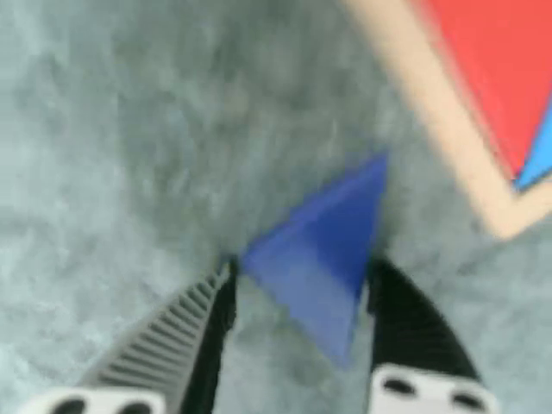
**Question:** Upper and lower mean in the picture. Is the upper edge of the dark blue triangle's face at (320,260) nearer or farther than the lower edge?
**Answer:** nearer

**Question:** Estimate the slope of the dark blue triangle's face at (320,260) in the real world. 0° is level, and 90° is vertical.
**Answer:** 2 deg

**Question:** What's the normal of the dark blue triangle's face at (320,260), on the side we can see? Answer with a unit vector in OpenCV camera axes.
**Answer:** x=0.06, y=0.48, z=-0.88

